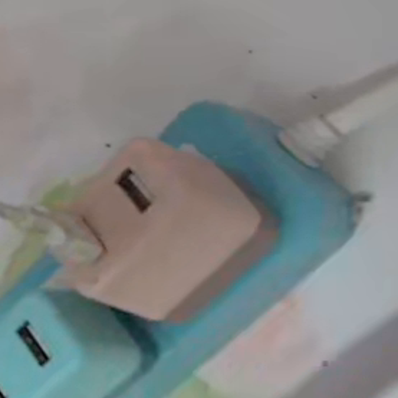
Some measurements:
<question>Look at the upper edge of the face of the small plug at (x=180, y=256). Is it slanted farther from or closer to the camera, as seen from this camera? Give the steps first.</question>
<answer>Normal (right, down, forward): [0.54, 0.66, -0.53]
Result: closer to the camera</answer>
